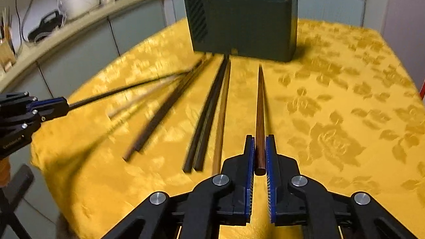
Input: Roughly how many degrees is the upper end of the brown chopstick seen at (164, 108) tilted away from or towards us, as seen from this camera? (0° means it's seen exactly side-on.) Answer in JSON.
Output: {"direction": "away", "degrees": 41}
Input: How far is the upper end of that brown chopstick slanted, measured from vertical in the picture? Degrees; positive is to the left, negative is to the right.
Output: -37
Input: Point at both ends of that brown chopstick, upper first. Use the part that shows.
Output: (206, 57) and (127, 162)
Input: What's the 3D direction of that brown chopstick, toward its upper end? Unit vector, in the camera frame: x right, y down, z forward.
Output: [0.34, -0.67, 0.66]
